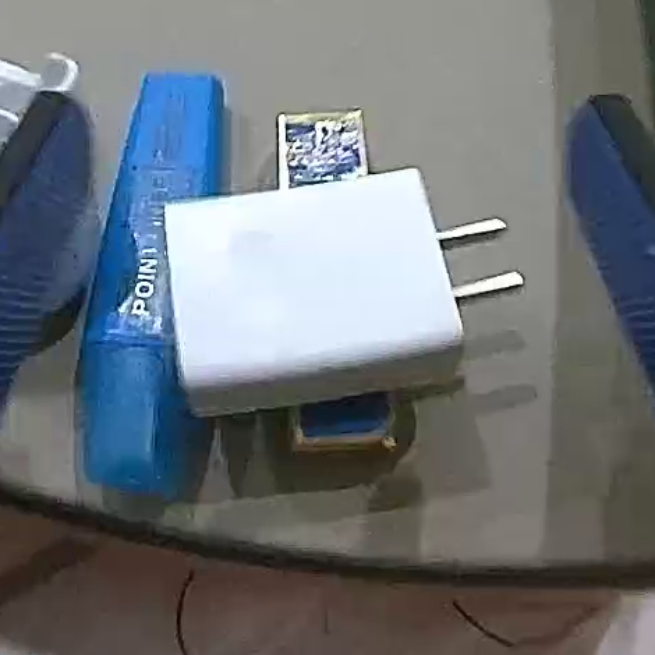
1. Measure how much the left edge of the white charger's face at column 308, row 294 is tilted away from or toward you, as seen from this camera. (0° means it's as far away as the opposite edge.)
Away from me by 1°
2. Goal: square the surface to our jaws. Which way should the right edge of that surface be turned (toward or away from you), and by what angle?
Turn it away from me by 1°
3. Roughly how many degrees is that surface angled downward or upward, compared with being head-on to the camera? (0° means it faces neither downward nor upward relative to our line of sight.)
Upward by 22°
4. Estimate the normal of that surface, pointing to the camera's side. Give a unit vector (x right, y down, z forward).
x=0.00, y=-0.34, z=-0.94
